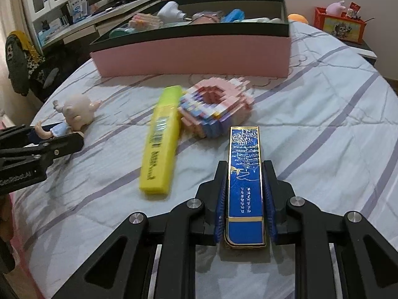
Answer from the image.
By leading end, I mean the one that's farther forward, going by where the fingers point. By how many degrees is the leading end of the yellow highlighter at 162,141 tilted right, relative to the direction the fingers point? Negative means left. -8
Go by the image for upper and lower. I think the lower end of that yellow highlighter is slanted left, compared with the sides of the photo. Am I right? yes
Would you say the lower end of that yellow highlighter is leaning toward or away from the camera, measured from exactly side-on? toward
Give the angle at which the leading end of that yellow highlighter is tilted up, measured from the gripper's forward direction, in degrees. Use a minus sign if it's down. 34
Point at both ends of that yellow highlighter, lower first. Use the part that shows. 155,198 and 173,84
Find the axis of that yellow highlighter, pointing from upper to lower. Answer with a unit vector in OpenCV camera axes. x=-0.03, y=0.85, z=-0.53
